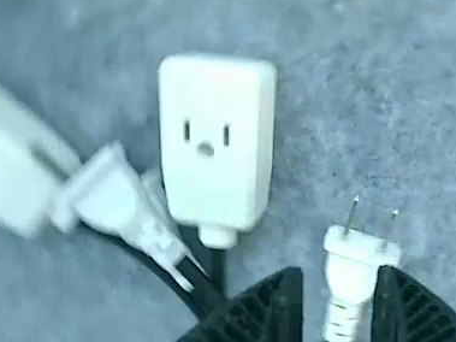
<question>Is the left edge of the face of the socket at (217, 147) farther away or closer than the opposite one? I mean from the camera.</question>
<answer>farther away</answer>
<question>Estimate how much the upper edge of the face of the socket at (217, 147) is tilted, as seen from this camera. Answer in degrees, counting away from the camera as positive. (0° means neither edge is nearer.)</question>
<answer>-14</answer>
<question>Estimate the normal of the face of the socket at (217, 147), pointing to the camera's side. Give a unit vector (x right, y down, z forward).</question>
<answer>[-0.33, 0.27, -0.91]</answer>
